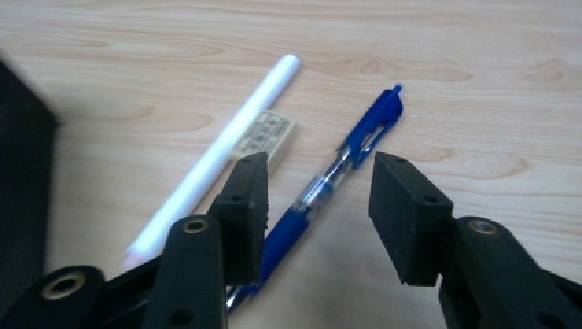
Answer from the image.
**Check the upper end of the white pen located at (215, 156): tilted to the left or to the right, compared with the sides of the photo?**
Right.

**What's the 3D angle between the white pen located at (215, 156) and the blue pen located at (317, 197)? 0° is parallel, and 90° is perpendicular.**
9 deg.

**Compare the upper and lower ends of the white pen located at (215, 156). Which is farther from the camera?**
Upper.

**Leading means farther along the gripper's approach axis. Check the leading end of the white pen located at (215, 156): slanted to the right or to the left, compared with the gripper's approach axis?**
Right.

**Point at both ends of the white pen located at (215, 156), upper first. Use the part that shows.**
(294, 55) and (126, 270)

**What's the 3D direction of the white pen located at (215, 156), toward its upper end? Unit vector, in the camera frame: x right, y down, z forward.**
[0.47, -0.76, 0.46]

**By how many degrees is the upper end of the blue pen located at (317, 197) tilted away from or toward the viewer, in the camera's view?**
Away by 26 deg.

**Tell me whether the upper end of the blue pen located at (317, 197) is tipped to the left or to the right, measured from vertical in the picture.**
Right.

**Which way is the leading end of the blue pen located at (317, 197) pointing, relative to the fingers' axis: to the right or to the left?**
Right.

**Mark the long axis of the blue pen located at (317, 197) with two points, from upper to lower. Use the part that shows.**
(402, 87) and (229, 311)

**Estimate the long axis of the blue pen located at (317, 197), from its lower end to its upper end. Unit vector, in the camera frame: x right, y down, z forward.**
[0.60, -0.69, 0.39]

